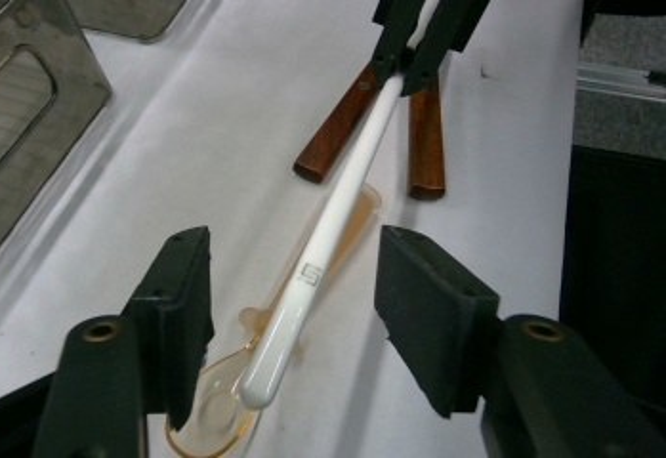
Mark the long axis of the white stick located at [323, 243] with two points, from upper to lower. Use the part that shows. [397, 74] and [249, 407]
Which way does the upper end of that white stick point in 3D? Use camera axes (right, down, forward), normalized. [0.33, -0.76, 0.56]
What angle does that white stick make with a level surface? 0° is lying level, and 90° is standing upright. 7°
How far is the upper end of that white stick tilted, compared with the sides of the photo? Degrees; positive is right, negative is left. 24
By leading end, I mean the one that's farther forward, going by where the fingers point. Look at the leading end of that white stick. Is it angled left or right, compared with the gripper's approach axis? right
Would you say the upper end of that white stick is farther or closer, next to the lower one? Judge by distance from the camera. farther
